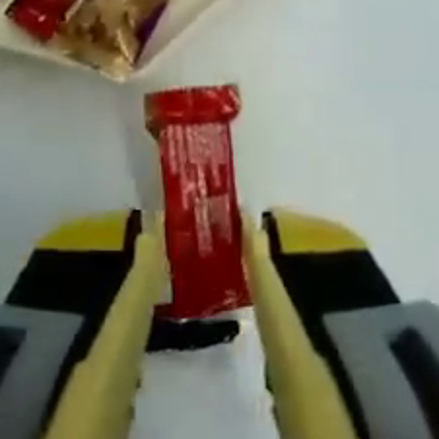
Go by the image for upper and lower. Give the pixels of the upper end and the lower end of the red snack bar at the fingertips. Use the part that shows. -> (190,88) and (213,316)
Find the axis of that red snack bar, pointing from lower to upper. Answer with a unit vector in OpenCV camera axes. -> [-0.10, -0.99, -0.02]
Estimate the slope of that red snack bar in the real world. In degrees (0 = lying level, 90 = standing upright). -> 0°
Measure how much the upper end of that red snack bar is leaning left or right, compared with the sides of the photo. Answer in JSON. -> {"direction": "left", "degrees": 6}
